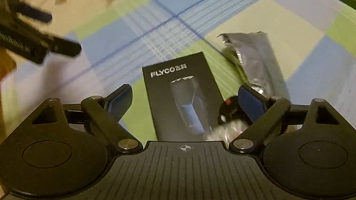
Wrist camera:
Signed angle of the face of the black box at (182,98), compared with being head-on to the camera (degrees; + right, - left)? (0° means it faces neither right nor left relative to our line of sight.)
-6

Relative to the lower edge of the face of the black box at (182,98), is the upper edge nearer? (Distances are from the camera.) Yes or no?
no

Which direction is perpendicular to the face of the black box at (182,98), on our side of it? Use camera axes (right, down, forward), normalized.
[-0.12, -0.42, -0.90]

